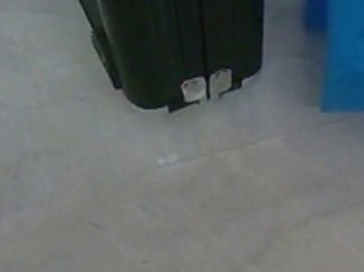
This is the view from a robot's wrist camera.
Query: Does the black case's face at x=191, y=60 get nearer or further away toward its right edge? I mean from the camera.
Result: Further away.
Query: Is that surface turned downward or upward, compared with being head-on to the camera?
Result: Down.
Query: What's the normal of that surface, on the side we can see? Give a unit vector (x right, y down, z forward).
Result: (0.34, 0.79, -0.51)
